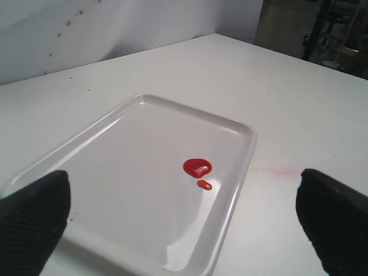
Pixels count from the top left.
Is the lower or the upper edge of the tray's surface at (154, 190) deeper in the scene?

the upper edge

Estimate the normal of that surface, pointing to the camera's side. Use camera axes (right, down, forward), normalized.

[0.17, -0.82, -0.55]

